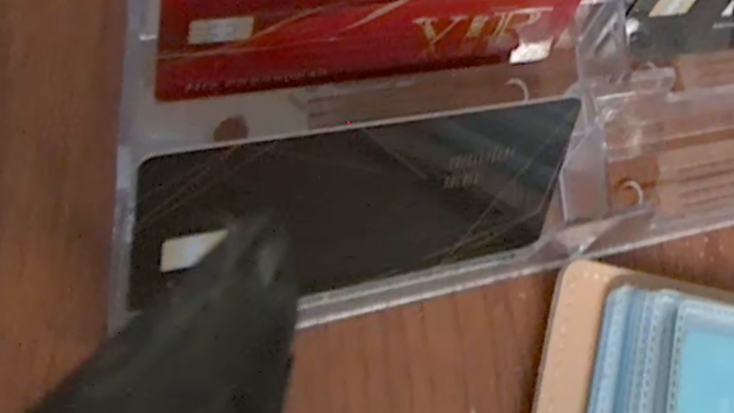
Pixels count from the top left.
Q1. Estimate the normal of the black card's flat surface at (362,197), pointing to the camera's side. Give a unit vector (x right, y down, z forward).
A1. [0.17, 0.78, -0.60]

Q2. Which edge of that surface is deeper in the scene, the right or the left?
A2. right

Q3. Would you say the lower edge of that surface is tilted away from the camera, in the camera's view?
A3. yep

